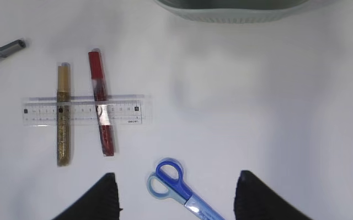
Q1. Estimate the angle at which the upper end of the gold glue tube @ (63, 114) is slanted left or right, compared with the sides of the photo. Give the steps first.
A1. Ends: upper (63, 62); lower (63, 165)
Result: 0°

